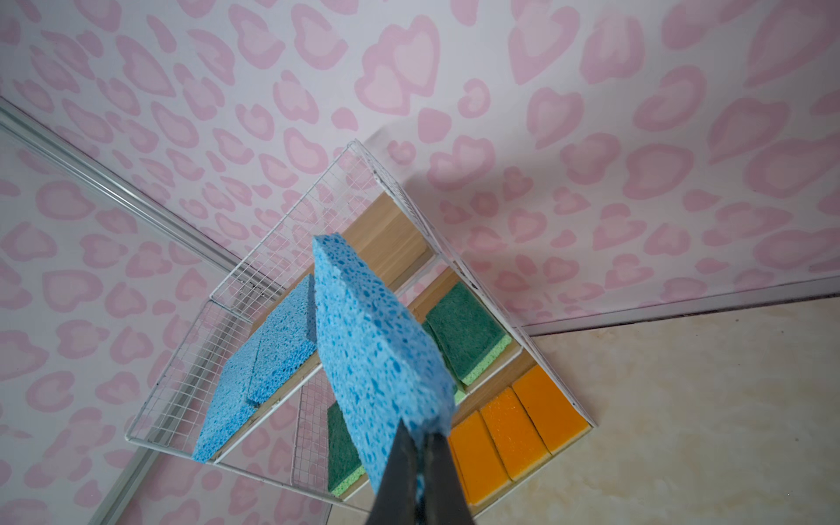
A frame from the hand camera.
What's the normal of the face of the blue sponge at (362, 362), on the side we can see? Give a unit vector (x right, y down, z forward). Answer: x=-0.80, y=0.05, z=-0.60
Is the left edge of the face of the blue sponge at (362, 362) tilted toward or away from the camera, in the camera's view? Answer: Away
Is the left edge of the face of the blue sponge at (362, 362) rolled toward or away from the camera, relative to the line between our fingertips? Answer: Away
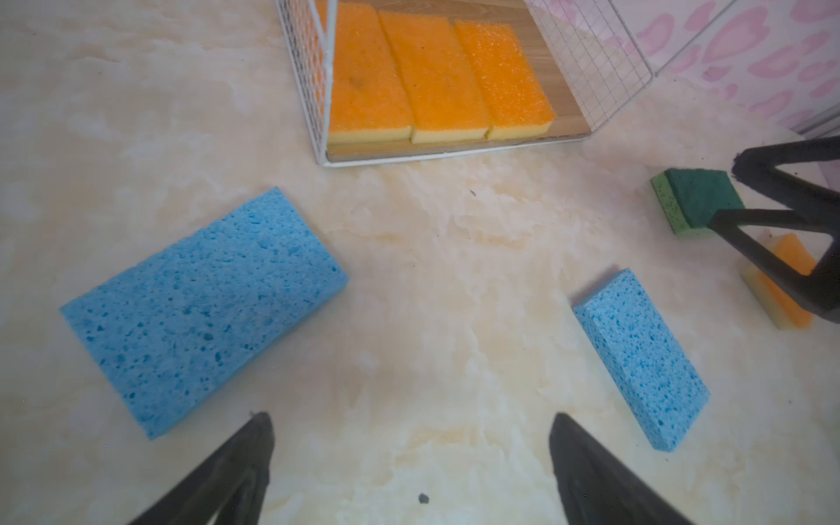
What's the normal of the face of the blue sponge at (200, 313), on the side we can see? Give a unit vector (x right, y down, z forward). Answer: x=0.32, y=-0.33, z=-0.89
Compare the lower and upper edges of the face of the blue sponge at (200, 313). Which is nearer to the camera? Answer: Lower
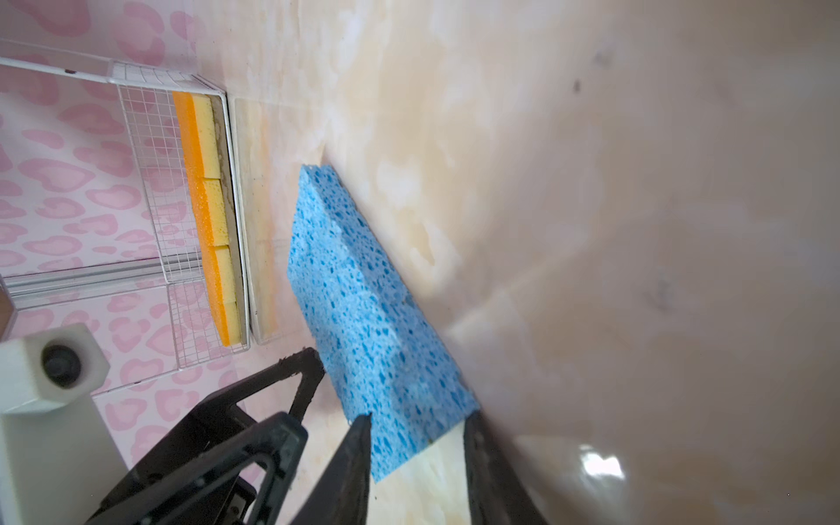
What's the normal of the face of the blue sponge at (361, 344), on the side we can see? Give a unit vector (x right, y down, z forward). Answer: x=-0.75, y=0.16, z=-0.65
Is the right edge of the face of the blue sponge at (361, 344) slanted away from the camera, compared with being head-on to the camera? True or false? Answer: False
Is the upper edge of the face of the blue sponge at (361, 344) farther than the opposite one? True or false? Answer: False
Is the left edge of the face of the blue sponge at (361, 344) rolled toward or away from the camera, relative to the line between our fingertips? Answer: Away
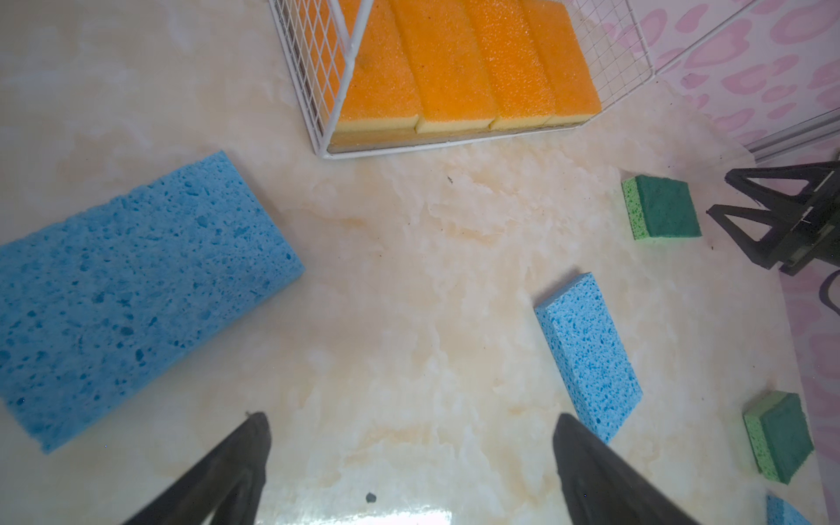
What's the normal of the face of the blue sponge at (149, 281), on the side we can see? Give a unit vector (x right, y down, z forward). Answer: x=0.45, y=-0.20, z=-0.87
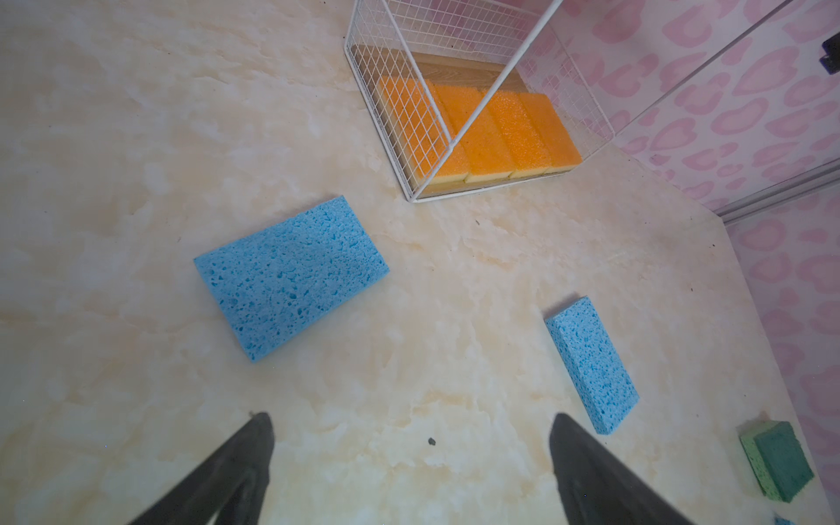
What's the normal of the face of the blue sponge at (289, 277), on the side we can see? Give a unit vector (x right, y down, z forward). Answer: x=0.45, y=-0.36, z=-0.82
